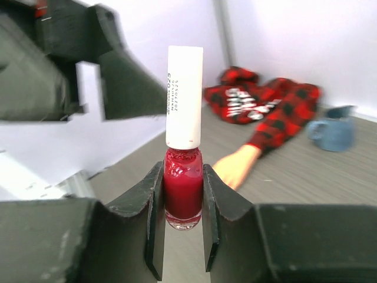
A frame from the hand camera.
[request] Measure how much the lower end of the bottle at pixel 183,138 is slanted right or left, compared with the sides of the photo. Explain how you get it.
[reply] Ends: lower 181,230; upper 185,46
Result: left by 1°
